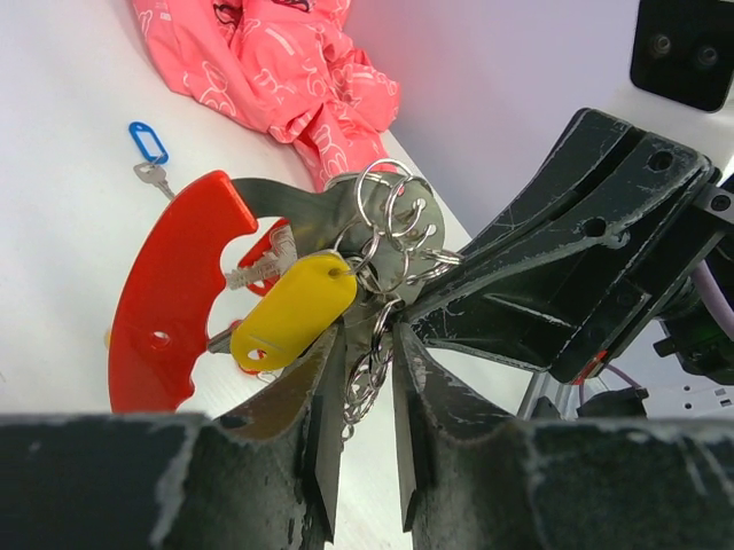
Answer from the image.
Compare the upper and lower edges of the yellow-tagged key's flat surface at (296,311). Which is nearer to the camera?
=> The upper edge
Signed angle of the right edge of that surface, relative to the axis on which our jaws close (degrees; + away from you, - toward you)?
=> 4
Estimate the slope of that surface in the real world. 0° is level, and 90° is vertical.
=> 72 degrees
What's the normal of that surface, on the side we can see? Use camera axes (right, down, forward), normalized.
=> [0.07, 0.51, -0.86]
